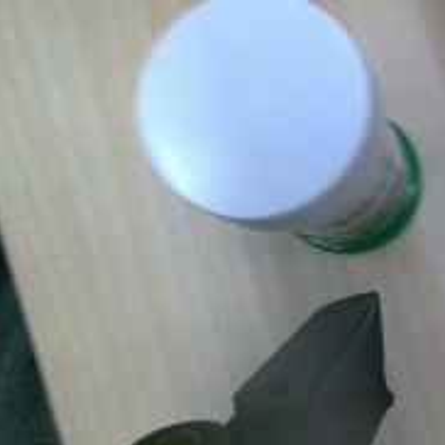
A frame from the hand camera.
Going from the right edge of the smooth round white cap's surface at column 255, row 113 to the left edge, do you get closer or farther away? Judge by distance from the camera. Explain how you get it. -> Normal (right, down, forward): x=-0.50, y=-0.17, z=-0.85
Result: farther away
